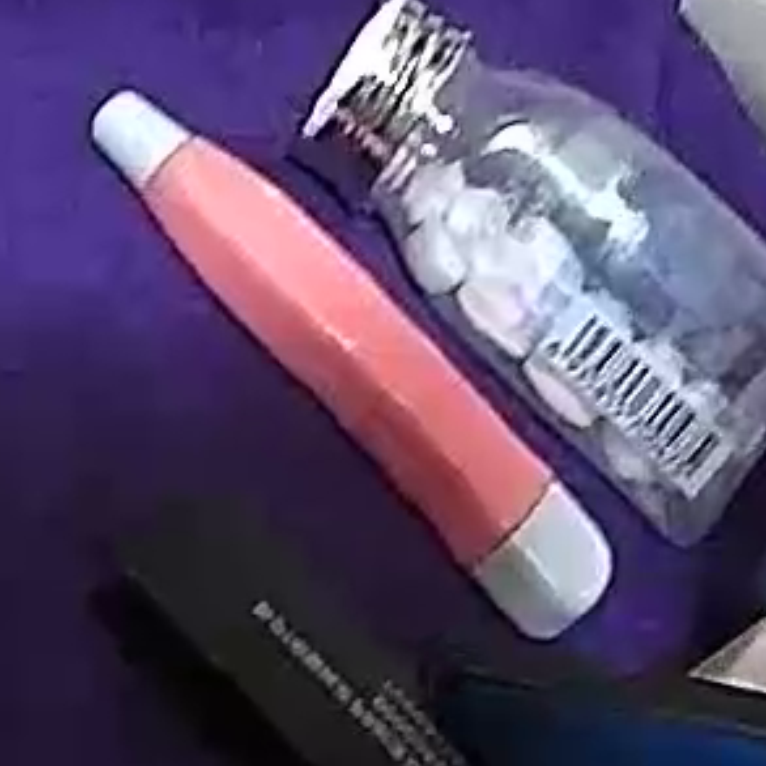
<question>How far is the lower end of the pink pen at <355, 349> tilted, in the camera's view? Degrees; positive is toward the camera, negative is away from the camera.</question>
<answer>5</answer>
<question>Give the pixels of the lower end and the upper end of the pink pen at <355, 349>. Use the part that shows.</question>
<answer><586, 613> and <103, 104></answer>
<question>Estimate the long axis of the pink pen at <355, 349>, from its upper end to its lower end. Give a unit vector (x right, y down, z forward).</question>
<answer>(0.71, 0.70, -0.06)</answer>
